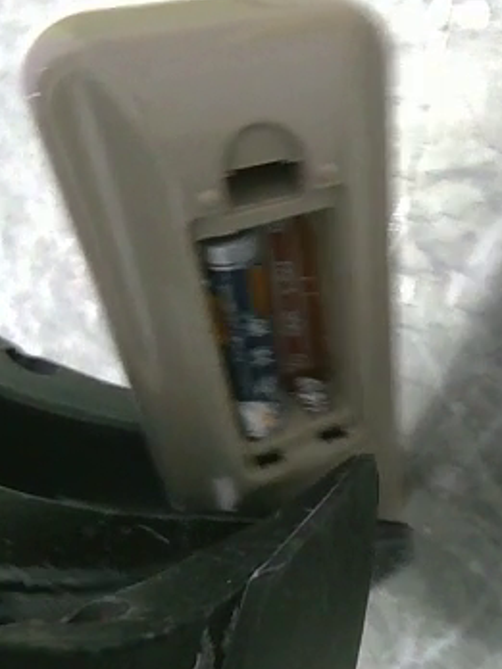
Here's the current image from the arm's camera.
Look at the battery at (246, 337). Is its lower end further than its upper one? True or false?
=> True.
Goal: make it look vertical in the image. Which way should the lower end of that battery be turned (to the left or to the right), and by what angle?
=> Turn it left by 11°.
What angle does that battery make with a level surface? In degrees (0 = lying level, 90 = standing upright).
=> 21°.
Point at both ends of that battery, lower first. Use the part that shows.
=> (267, 438) and (226, 234)
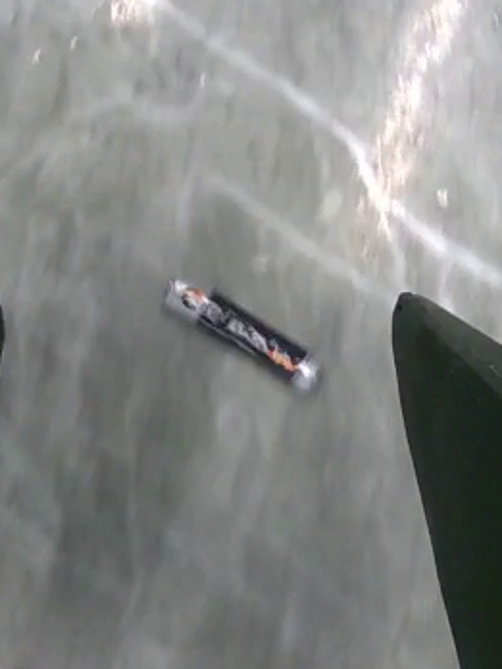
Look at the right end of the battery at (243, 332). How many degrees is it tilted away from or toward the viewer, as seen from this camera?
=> Away by 3°.
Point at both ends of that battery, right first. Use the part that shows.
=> (321, 380) and (167, 285)
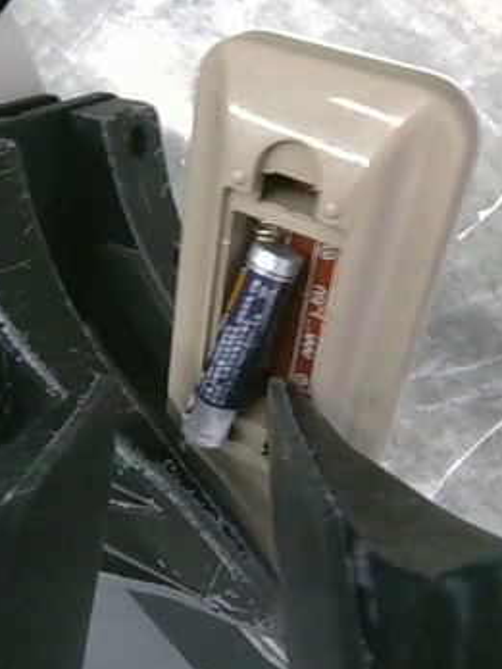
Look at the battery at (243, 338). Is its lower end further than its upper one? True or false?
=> True.
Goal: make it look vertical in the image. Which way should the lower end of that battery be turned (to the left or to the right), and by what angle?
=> Turn it right by 22°.
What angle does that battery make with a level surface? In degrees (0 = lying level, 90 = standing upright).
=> 16°.
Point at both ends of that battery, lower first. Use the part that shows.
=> (200, 447) and (285, 231)
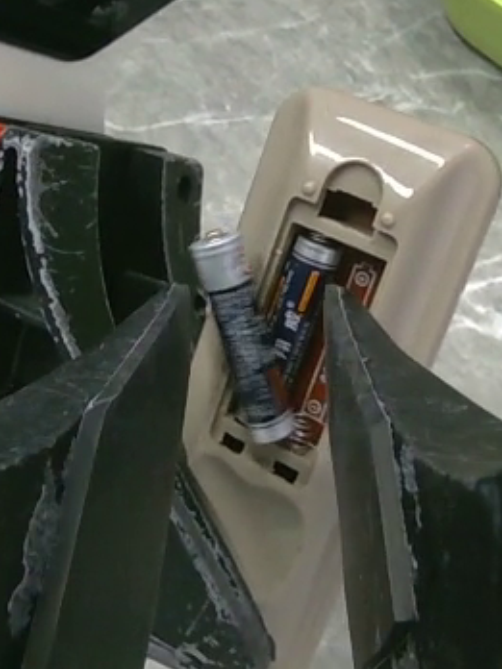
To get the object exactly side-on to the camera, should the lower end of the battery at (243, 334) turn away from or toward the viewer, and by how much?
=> Turn it toward the viewer by 8°.
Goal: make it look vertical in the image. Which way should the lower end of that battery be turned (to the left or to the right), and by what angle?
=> Turn it left by 16°.
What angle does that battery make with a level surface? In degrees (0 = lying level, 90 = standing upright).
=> 27°.
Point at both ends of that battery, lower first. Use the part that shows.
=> (275, 442) and (213, 230)
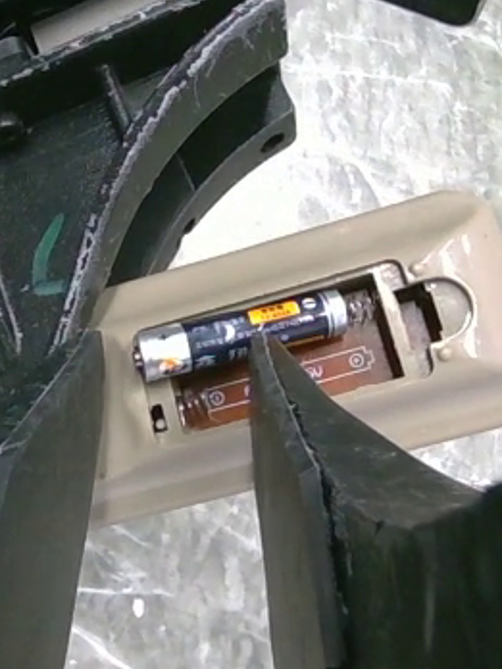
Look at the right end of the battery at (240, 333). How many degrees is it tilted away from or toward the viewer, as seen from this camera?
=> 0°.
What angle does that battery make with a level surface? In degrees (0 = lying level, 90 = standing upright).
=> 15°.
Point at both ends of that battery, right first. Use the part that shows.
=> (347, 304) and (134, 362)
